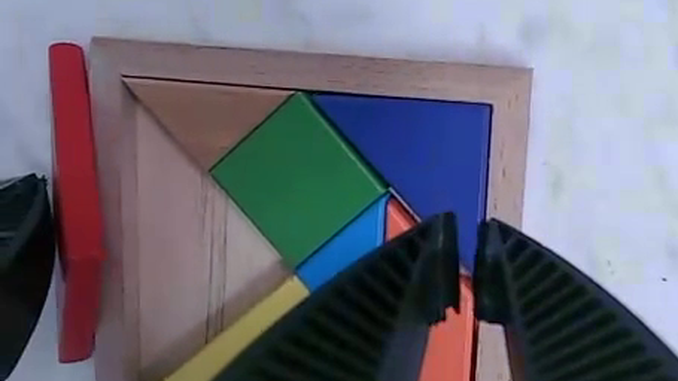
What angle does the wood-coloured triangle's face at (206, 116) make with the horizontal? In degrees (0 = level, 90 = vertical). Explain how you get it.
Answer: Normal (right, down, forward): [-0.35, 0.20, -0.91]
Up: [-0.29, 0.24, -0.93]
Result: 4°
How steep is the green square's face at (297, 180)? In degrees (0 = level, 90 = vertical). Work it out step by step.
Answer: Normal (right, down, forward): [-0.32, 0.23, -0.92]
Up: [-0.29, 0.24, -0.93]
Result: 2°
